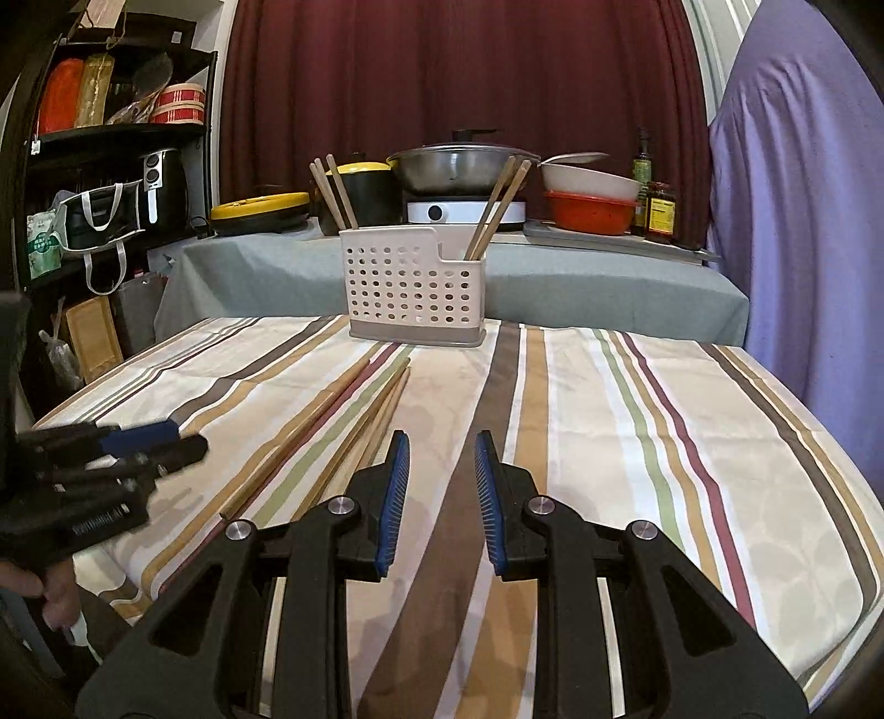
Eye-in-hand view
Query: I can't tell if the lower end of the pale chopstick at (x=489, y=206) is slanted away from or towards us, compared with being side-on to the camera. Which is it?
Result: away
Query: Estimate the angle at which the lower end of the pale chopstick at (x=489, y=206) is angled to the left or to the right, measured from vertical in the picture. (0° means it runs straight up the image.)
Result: 25° left
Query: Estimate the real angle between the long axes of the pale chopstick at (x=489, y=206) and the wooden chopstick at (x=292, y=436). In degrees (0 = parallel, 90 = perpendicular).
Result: 59°
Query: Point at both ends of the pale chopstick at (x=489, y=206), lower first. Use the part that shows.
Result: (x=465, y=258) and (x=513, y=155)
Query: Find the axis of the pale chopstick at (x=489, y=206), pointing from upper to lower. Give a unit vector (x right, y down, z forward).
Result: [-0.26, 0.47, 0.84]
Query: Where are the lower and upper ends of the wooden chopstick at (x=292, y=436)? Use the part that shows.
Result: (x=224, y=519) and (x=366, y=356)
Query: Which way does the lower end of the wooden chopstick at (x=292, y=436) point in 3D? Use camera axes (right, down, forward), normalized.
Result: [-0.19, 0.41, -0.89]
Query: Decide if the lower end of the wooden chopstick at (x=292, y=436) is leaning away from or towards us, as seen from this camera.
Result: towards
